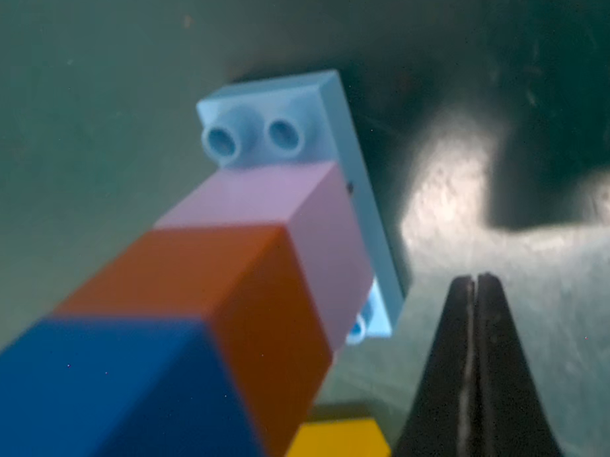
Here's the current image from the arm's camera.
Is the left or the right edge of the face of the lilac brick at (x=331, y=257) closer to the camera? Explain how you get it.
Normal (right, down, forward): [0.82, -0.06, -0.57]
Result: the left edge
